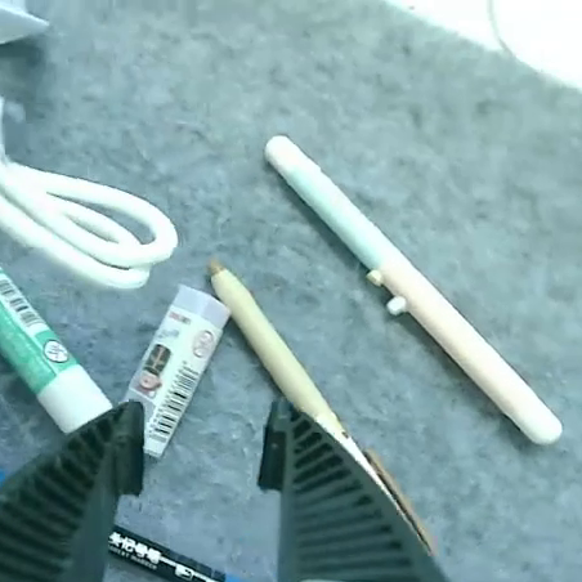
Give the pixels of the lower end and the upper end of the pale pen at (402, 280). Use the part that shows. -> (555, 441) and (269, 140)
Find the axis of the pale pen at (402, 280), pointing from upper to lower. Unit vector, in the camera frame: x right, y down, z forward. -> [0.65, 0.75, -0.12]
